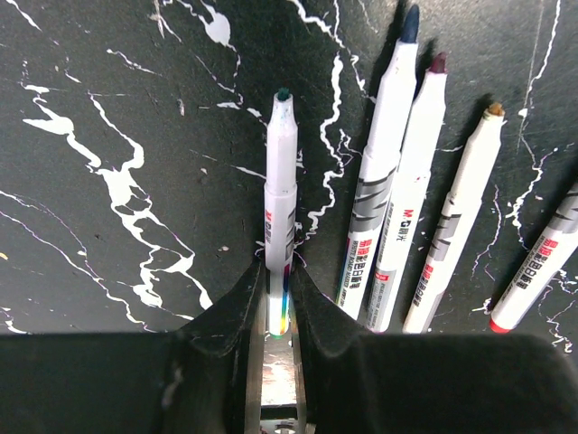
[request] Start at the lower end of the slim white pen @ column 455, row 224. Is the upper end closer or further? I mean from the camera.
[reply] Closer
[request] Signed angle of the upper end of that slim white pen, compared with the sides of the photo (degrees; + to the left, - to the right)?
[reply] -20
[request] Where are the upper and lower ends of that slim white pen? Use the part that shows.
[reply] column 499, row 103 and column 413, row 336
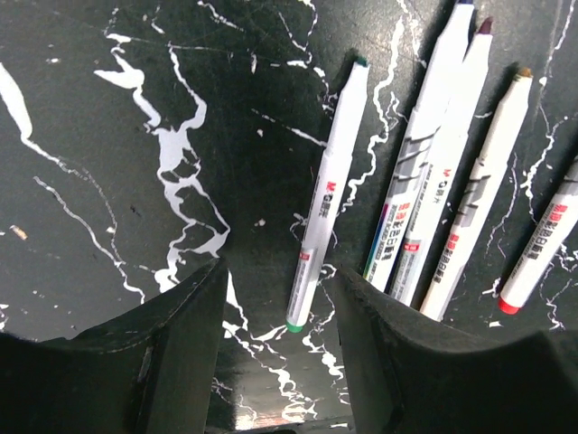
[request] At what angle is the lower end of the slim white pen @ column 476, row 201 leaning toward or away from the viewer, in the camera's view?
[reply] Away by 34 degrees
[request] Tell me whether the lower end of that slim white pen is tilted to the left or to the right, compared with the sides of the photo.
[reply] Left
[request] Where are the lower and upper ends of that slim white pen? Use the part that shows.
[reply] column 431, row 318 and column 527, row 68
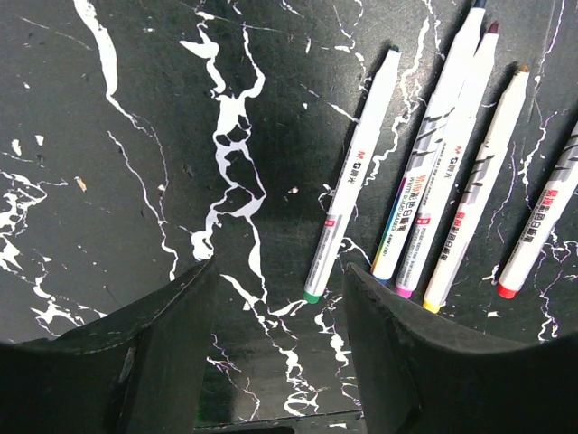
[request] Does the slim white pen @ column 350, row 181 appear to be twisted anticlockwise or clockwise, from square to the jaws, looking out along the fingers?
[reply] Clockwise
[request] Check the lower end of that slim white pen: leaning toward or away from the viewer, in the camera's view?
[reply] Away
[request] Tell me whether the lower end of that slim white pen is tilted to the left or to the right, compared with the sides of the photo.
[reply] Left
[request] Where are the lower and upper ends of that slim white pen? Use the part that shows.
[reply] column 309, row 302 and column 395, row 47
